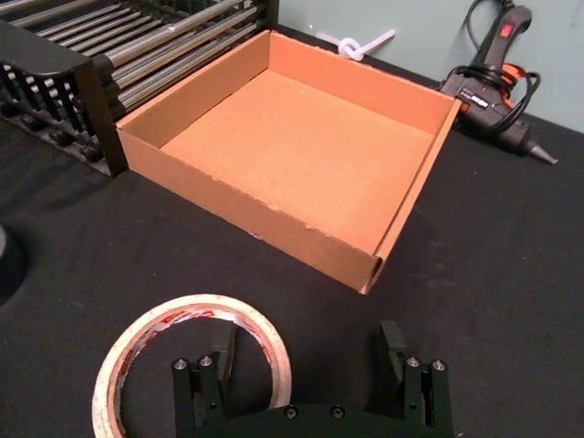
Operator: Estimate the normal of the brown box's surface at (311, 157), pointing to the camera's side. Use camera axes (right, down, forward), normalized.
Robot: [0.09, -0.64, -0.76]
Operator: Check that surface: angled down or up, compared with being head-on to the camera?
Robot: up
